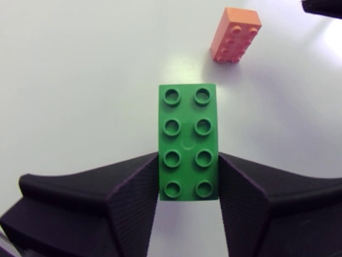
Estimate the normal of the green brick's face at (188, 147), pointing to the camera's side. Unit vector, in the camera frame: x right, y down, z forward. [-0.09, -0.06, -0.99]
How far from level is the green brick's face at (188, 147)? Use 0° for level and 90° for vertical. 11°
